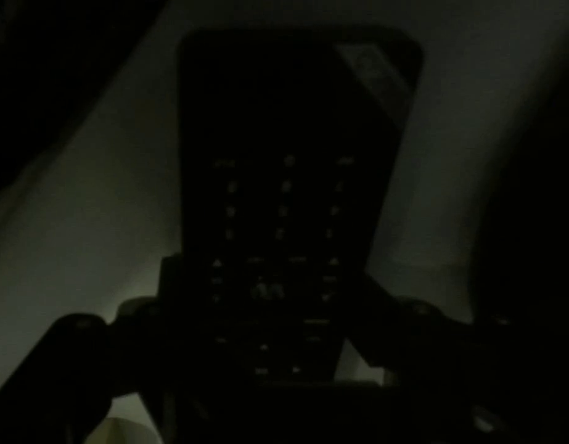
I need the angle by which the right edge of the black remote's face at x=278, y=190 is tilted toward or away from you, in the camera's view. away by 11°
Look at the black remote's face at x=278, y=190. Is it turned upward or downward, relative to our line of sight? down
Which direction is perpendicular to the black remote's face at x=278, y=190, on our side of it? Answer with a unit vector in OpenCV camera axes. [0.17, 0.53, -0.83]
